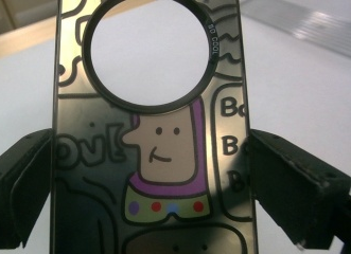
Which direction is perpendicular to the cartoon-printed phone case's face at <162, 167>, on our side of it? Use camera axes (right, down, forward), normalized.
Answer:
[0.24, -0.11, -0.96]
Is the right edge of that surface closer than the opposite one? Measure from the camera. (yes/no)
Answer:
No.
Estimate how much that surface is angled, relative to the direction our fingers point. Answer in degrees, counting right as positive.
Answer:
2
